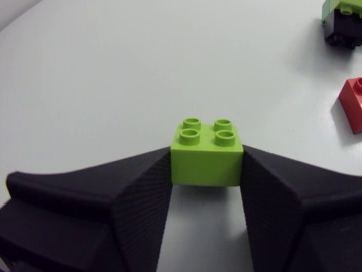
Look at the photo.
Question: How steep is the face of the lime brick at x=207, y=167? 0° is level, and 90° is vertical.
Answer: 47°.

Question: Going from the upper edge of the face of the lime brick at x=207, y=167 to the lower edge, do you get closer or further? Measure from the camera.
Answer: Further.

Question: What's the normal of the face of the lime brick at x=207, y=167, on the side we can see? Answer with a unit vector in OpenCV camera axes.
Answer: x=-0.15, y=0.35, z=-0.92

